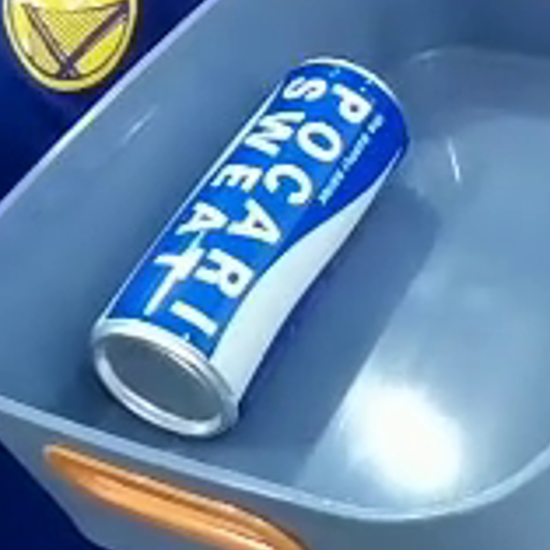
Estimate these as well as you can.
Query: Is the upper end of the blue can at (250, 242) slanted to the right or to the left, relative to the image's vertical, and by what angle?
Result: 35 deg to the right
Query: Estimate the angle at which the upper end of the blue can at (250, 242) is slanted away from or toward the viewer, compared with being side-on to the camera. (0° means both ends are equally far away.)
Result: 34 deg away from the viewer
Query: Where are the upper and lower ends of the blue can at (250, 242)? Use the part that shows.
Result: (375, 74) and (133, 414)
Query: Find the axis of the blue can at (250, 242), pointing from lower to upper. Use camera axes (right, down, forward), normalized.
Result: x=0.47, y=-0.71, z=0.53
